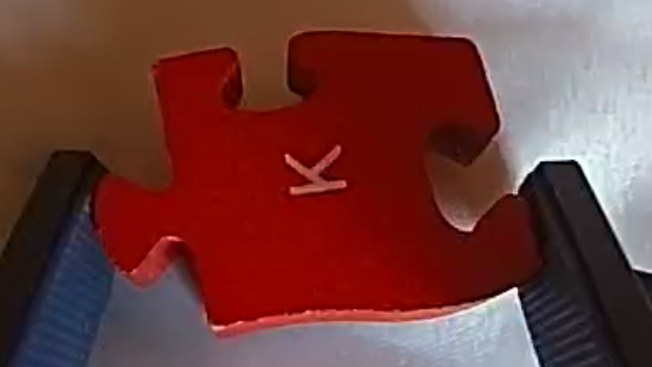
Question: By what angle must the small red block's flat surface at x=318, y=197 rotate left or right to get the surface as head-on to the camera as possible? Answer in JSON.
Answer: {"turn": "left", "degrees": 1}

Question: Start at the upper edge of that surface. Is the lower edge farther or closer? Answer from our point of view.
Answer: closer

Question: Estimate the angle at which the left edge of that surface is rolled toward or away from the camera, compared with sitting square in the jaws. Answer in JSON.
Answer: {"direction": "none", "degrees": 0}

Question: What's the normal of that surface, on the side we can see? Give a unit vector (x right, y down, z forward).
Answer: (0.02, -0.24, -0.97)

